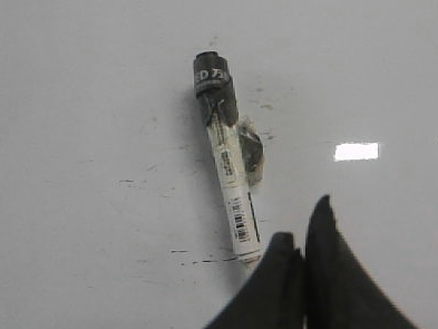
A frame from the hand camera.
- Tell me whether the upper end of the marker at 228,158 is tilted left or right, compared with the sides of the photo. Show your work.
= Ends: upper 205,51; lower 252,264
Result: Left
